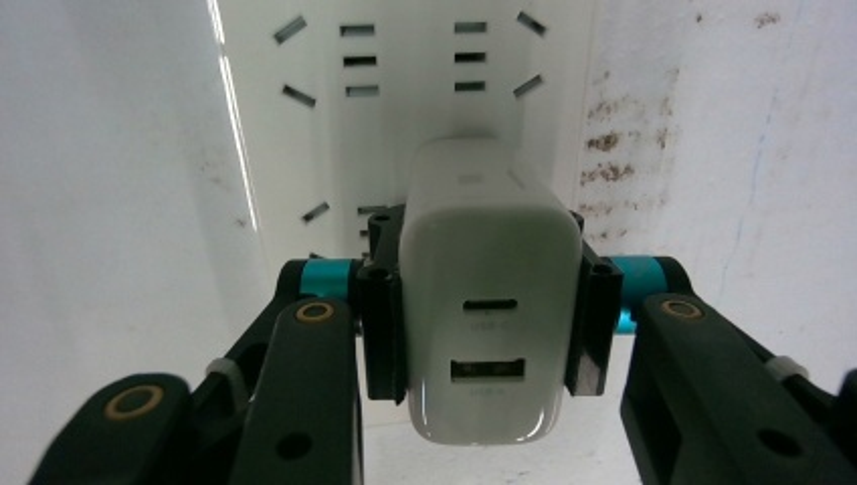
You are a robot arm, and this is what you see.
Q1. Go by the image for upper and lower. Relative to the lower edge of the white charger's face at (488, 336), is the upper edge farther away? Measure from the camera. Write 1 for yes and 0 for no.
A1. 0

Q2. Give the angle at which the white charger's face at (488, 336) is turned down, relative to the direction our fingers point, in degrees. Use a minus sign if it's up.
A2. 4

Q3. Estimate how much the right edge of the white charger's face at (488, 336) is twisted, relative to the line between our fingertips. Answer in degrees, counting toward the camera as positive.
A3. -2

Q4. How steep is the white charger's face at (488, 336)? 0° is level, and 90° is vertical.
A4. 7 degrees

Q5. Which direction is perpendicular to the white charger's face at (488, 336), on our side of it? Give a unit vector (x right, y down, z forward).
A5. (0.03, 0.37, -0.93)

